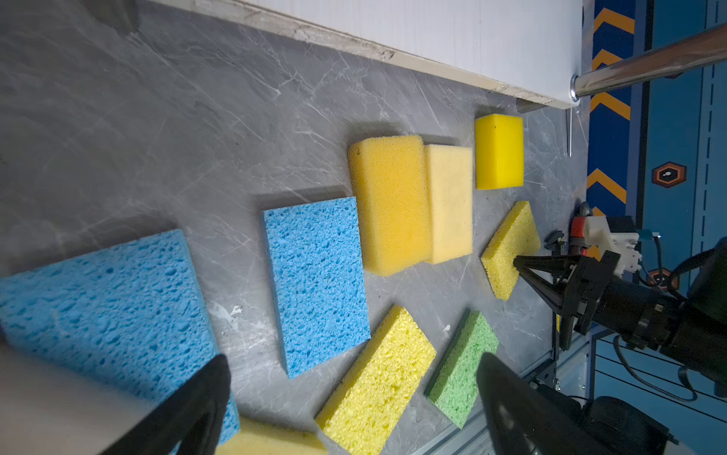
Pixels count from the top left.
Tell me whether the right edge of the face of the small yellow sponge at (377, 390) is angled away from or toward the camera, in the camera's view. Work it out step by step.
Normal (right, down, forward): (0.58, 0.06, -0.82)
Result: Away from the camera.
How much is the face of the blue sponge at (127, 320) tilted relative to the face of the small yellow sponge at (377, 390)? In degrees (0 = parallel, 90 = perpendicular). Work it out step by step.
Normal (right, down, forward): (0.45, -0.07, -0.89)
Other normal: (0.58, 0.06, -0.82)
Result: 11°.
